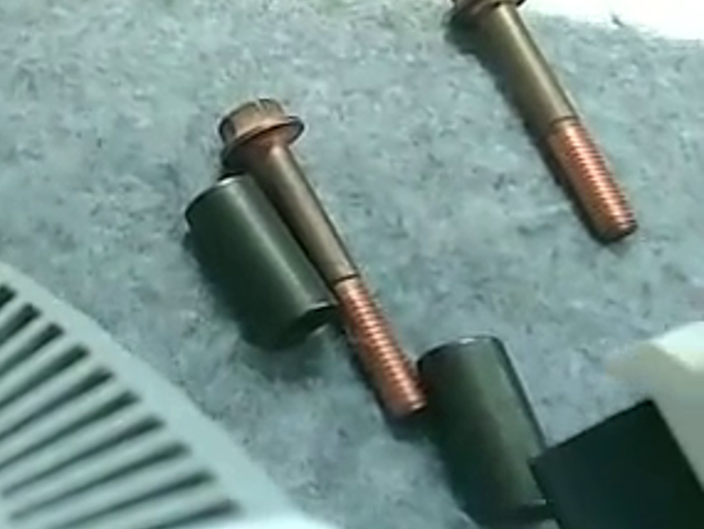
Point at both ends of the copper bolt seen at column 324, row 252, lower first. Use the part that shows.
column 416, row 413 and column 240, row 106
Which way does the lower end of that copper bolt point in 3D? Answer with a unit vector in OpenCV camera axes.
[0.46, 0.87, -0.17]
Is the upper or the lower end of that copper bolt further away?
the upper end
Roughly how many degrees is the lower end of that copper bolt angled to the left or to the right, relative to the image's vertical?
to the right by 30°
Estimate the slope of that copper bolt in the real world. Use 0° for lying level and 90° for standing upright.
5°
